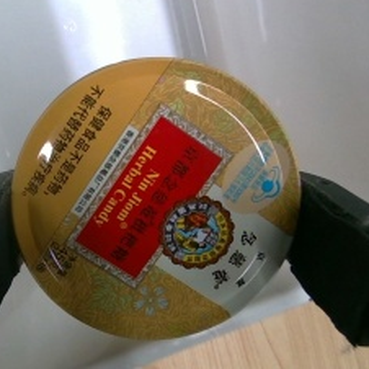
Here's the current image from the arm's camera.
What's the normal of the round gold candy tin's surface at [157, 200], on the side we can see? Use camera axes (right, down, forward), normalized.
x=0.17, y=0.22, z=-0.96

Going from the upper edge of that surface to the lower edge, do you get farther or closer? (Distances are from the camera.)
Farther

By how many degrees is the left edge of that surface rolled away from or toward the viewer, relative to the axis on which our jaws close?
0 degrees

